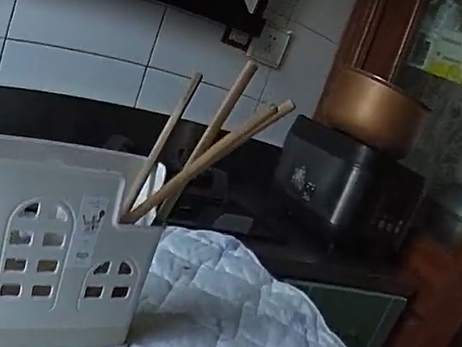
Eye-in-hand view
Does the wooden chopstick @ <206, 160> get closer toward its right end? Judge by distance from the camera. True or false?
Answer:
true
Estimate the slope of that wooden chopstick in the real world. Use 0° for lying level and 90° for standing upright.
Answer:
57 deg
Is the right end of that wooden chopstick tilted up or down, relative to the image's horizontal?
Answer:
up
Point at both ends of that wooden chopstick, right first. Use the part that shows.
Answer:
<290, 99> and <123, 225>
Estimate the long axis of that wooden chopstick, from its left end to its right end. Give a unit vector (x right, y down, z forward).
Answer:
[0.76, -0.57, -0.30]
